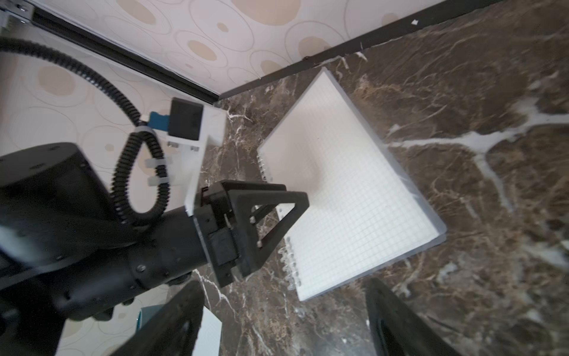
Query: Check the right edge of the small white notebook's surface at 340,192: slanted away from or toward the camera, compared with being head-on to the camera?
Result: Toward the camera.
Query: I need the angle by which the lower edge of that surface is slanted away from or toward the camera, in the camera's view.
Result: 10° toward the camera.
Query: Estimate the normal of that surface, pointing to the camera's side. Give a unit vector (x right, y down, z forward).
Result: [-0.75, -0.19, -0.63]
